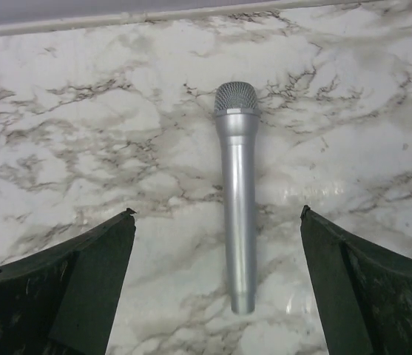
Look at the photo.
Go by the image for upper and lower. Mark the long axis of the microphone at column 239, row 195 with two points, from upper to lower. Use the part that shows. column 236, row 81 and column 242, row 314
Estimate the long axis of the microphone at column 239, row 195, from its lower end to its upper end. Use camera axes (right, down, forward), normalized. x=-0.03, y=-1.00, z=-0.03
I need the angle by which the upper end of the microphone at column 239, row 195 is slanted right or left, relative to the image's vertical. Left by 2°.
